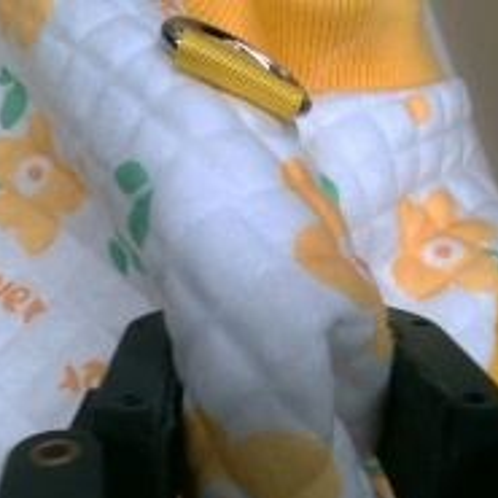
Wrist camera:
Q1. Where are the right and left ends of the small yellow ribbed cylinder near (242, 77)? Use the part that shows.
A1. (304, 110) and (179, 42)

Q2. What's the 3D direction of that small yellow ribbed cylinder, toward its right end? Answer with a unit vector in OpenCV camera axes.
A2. [0.89, 0.45, 0.11]

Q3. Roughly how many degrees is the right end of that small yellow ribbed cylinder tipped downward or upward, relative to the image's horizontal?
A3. 28° downward

